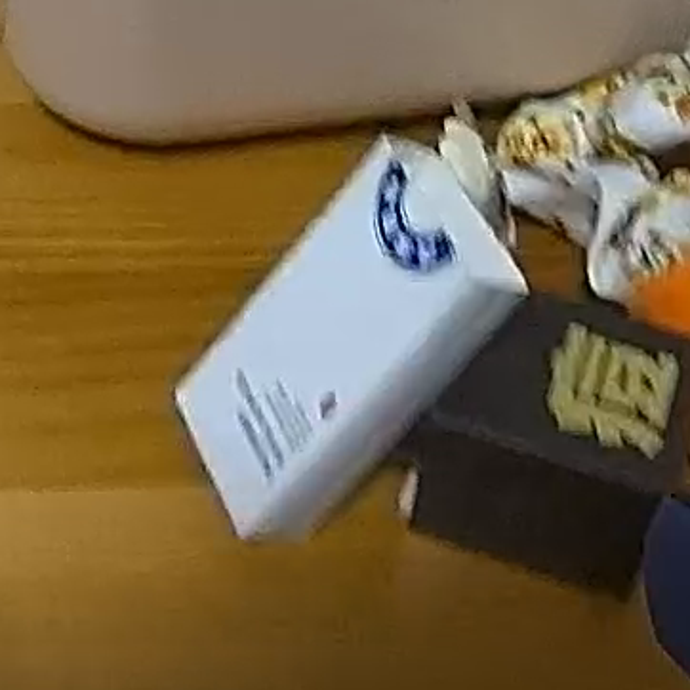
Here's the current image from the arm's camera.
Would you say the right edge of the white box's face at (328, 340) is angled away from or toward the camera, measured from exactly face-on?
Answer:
toward the camera
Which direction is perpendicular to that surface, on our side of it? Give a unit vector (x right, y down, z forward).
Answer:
[-0.67, -0.10, -0.73]
